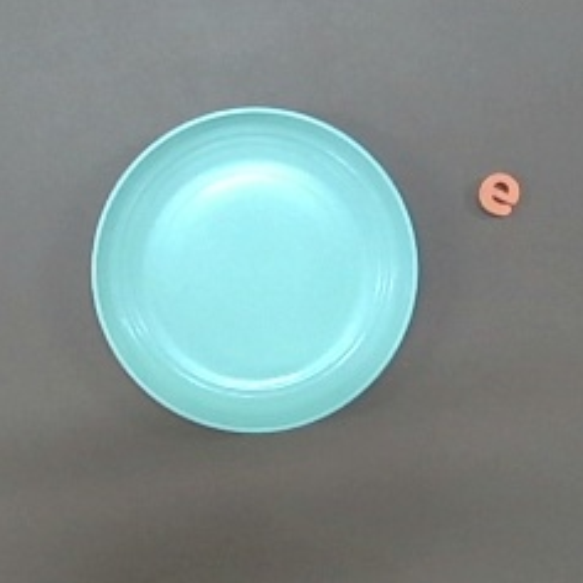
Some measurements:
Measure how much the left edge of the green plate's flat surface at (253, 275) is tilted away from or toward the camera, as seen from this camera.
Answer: 2° toward
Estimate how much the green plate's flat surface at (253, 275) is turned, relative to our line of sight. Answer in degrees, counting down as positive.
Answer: 5
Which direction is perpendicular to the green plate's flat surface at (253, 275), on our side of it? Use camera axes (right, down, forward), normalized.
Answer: x=0.08, y=0.10, z=-0.99
